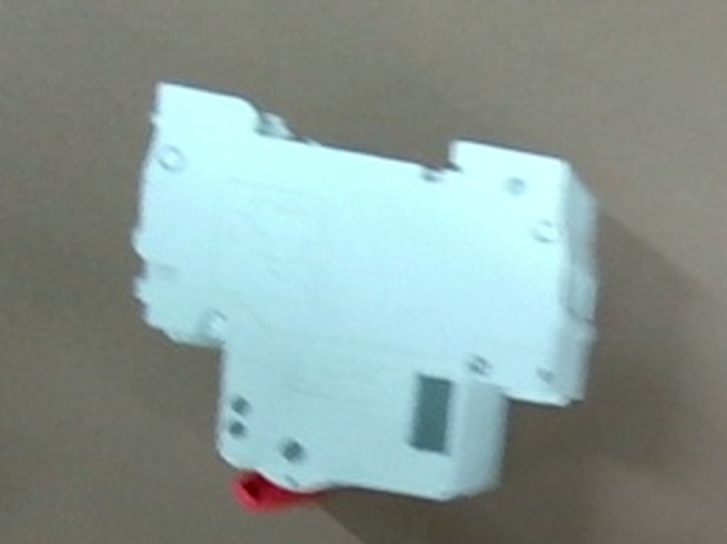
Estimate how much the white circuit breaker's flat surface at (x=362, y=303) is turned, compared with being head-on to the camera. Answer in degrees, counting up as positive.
5

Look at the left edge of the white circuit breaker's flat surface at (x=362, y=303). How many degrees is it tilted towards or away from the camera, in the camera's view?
away by 18°

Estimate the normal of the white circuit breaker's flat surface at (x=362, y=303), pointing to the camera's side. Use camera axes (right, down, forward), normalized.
[-0.30, -0.10, -0.95]

